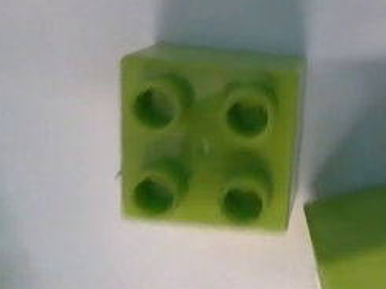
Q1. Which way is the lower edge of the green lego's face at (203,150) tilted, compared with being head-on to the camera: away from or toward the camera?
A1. away from the camera

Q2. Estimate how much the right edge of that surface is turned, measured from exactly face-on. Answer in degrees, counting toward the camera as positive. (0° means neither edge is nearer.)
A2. 12

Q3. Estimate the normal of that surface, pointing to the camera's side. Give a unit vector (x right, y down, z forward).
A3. (-0.21, 0.21, -0.96)

